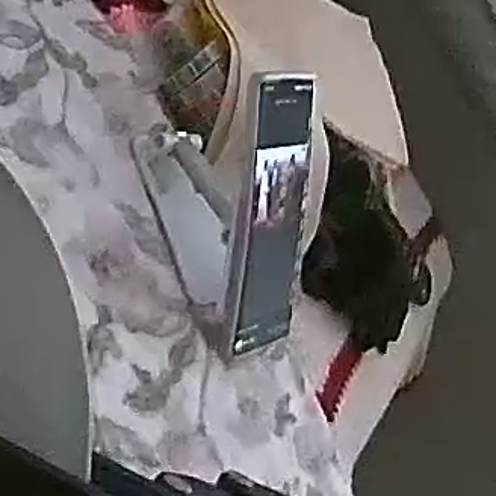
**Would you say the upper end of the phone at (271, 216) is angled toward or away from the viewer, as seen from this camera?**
toward

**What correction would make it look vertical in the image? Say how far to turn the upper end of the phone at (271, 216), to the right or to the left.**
turn it 7 degrees left

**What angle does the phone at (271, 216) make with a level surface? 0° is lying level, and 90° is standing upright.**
39 degrees

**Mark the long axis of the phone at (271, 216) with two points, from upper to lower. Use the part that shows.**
(283, 72) and (247, 359)

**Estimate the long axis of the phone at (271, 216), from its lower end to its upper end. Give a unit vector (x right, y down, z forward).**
[0.15, -0.97, -0.21]

